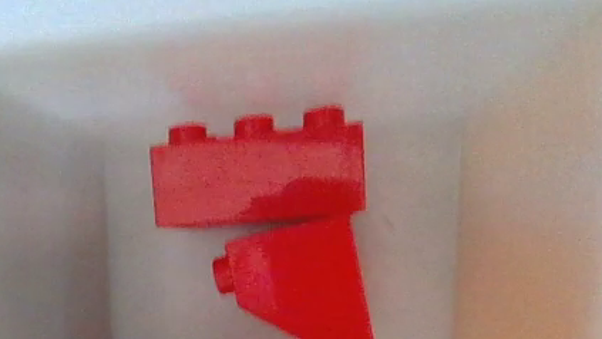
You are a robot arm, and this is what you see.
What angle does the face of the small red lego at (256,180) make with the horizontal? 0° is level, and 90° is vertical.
4°
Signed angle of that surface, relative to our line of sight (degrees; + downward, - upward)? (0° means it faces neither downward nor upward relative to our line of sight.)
-1
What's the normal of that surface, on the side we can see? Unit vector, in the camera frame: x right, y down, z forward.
(-0.01, -0.03, -1.00)
